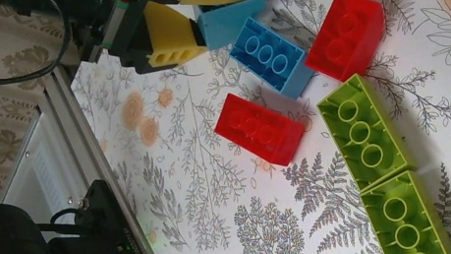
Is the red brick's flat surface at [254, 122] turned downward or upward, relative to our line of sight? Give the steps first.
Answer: Normal (right, down, forward): x=-0.69, y=-0.18, z=-0.70
Result: up
